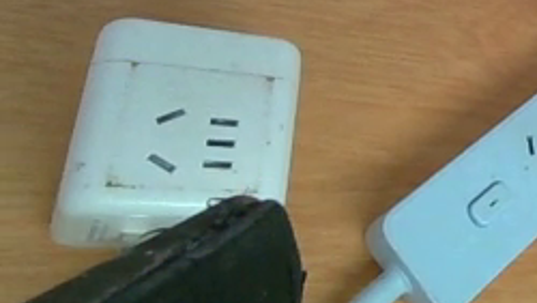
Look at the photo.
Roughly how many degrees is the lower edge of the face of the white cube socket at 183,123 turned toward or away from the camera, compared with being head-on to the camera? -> 16 deg toward
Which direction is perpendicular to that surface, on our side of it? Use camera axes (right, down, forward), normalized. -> x=0.18, y=-0.25, z=-0.95
